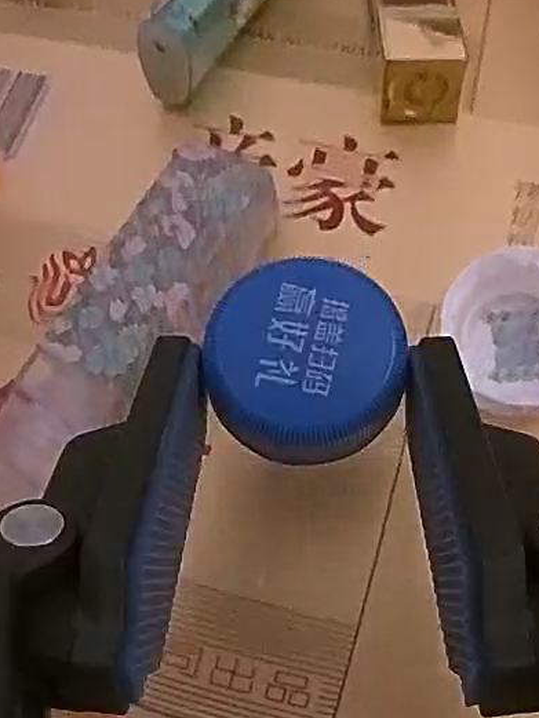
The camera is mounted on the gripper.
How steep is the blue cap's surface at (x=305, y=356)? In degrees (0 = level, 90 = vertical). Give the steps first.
Normal (right, down, forward): x=-0.06, y=-0.38, z=-0.92
Up: x=-0.09, y=-0.41, z=-0.91
Result: 2°
